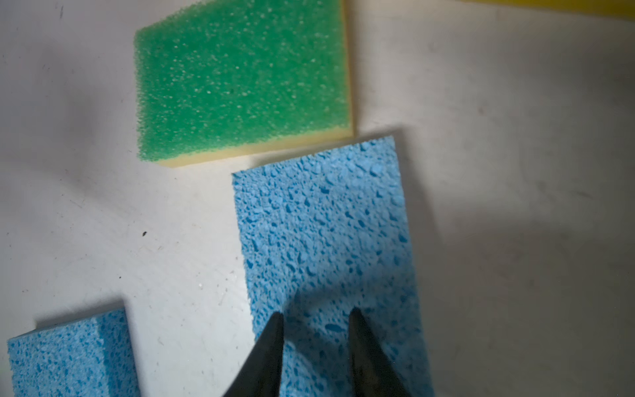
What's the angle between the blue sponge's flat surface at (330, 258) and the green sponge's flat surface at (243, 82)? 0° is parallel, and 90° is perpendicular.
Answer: 1°
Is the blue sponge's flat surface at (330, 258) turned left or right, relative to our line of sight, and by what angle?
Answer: 15° left
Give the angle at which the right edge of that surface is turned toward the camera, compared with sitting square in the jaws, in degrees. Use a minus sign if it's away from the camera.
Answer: 18
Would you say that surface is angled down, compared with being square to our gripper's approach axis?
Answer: no
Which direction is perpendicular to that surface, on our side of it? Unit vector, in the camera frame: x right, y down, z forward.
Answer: (-0.30, 0.02, -0.95)
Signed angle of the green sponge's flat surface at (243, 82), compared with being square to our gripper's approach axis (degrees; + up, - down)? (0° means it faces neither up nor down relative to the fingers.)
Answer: 26
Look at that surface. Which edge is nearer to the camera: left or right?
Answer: the right edge
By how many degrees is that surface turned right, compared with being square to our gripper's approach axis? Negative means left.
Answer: -21
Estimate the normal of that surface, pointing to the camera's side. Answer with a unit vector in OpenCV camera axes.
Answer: (-0.32, 0.03, -0.95)
